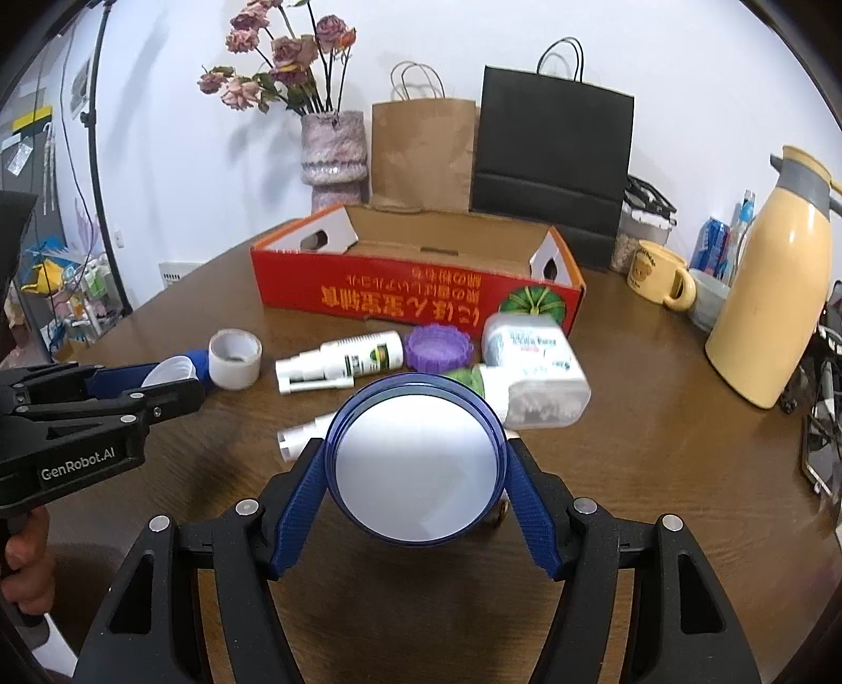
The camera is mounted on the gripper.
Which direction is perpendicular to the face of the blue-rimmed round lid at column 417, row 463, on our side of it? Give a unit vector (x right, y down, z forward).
(0.07, -0.59, -0.80)
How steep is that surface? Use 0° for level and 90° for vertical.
18 degrees
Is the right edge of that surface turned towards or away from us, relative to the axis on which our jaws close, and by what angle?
away by 3 degrees
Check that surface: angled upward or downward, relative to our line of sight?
up
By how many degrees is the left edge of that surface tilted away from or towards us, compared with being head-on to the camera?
towards by 4 degrees
